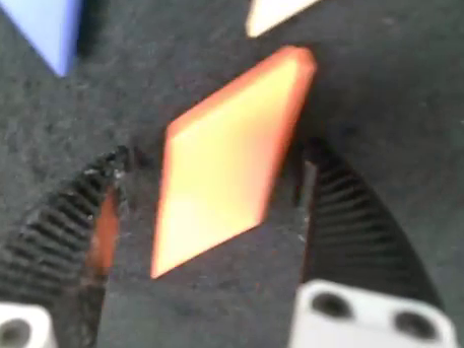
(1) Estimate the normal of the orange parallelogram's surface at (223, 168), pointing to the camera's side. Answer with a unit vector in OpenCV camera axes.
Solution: x=0.00, y=0.65, z=-0.76
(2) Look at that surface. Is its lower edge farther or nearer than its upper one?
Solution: farther
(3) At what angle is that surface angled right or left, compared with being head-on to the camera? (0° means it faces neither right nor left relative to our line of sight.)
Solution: left by 1°
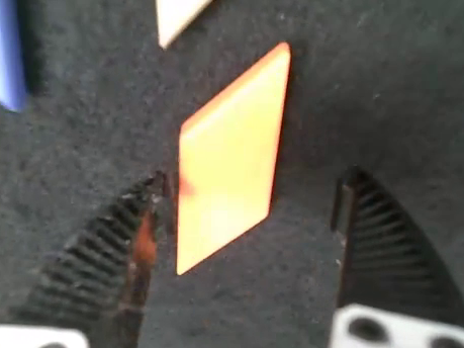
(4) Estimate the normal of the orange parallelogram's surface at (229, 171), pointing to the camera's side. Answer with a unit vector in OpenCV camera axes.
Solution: x=0.03, y=0.58, z=-0.82
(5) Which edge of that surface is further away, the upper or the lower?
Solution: lower
